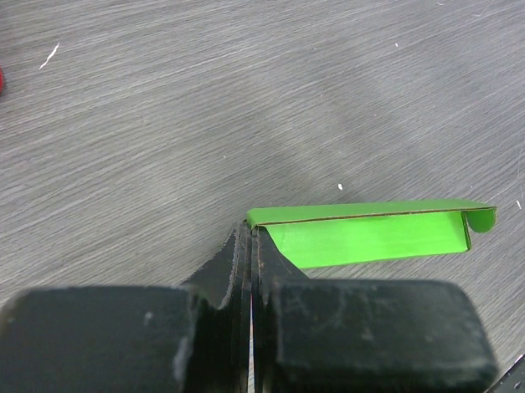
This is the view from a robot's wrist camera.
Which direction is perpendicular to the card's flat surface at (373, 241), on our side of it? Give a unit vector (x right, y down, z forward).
(0.25, 0.00, -0.97)
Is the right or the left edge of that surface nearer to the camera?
left
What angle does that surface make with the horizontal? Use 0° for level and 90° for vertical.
16 degrees
